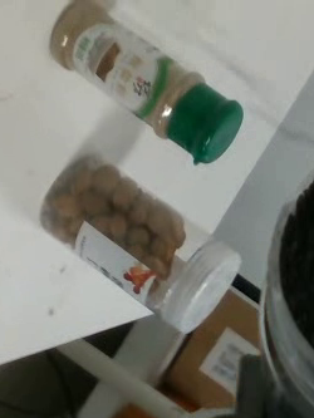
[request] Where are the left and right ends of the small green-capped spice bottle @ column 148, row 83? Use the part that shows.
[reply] column 60, row 16 and column 230, row 144
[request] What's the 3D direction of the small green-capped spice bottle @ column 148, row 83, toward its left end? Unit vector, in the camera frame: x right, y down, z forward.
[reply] [-0.74, -0.58, 0.33]
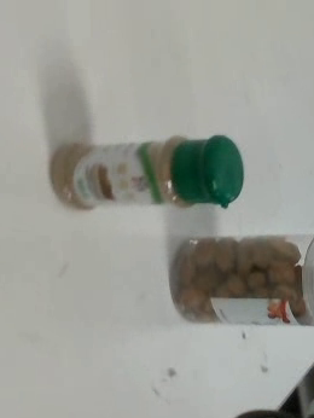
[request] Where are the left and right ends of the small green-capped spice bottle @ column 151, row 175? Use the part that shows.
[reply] column 51, row 178 and column 243, row 173
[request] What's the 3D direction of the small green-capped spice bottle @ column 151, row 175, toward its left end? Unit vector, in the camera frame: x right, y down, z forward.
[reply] [-0.83, 0.03, 0.56]
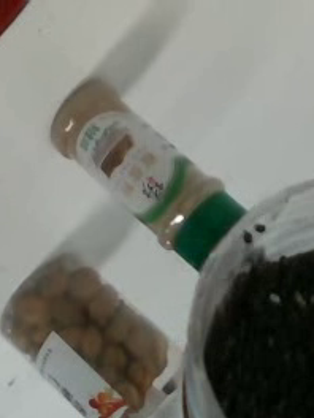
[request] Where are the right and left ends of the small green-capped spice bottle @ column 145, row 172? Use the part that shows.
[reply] column 222, row 241 and column 64, row 101
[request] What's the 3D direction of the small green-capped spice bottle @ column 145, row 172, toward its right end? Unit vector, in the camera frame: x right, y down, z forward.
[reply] [0.70, 0.61, -0.36]
